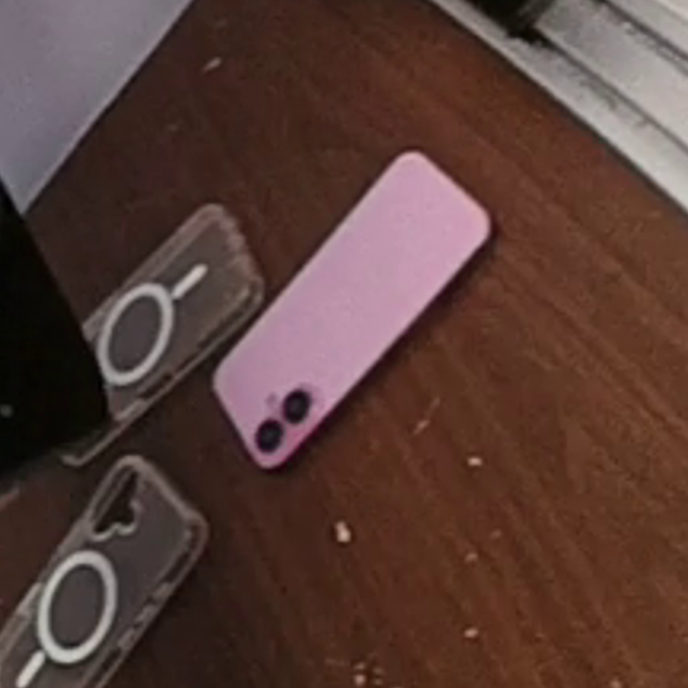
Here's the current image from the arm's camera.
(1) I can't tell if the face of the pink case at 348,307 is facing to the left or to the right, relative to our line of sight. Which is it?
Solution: to the left
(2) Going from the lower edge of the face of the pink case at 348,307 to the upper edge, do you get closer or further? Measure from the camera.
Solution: further
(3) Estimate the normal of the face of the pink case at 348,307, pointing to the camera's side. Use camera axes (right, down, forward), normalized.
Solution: [-0.57, -0.37, -0.74]
